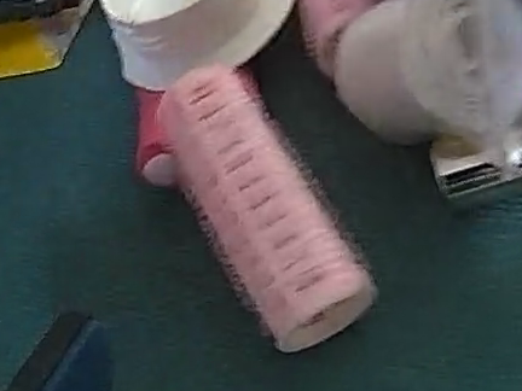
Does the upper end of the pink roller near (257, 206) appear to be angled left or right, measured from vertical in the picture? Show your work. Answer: Ends: upper (189, 73); lower (329, 337)
Result: left
